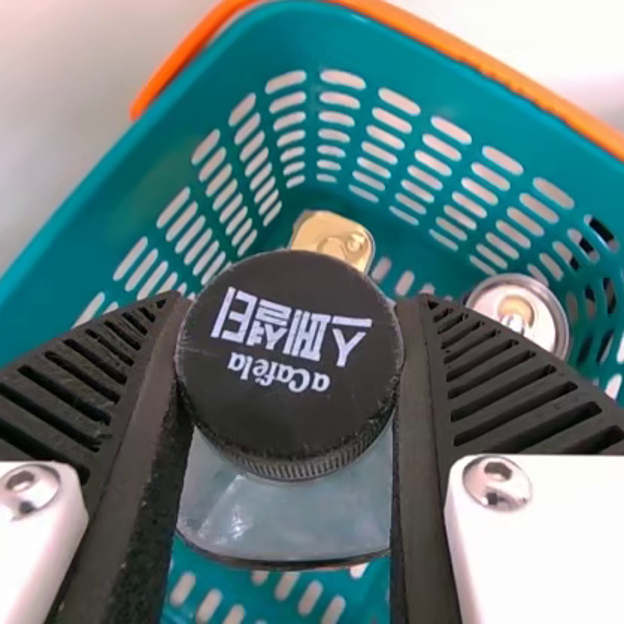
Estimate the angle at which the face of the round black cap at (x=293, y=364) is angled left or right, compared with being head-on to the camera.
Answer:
Left by 6 degrees
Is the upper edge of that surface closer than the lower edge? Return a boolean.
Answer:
False
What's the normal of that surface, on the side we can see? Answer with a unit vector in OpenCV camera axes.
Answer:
x=-0.07, y=-0.39, z=-0.92
